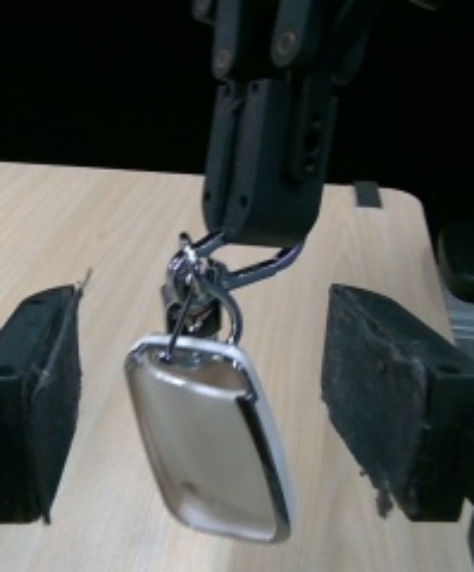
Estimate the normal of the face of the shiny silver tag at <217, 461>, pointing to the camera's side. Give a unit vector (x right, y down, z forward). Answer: x=-0.12, y=0.37, z=-0.92
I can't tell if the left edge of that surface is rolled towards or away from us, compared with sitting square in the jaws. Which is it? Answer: away
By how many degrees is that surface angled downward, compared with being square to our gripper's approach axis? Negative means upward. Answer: 5
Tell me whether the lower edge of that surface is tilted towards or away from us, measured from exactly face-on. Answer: away
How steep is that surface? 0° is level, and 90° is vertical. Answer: 74 deg
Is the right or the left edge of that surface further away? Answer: left
